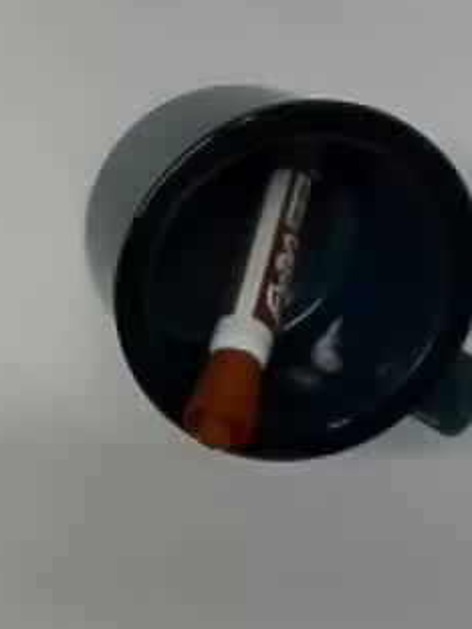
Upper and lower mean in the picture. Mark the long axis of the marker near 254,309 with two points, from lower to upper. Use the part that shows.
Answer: 210,447 and 299,168
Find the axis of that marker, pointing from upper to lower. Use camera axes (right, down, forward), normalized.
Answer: [-0.24, 0.76, -0.60]
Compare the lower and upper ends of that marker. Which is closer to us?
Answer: The lower end
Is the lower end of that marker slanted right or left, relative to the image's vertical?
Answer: Left
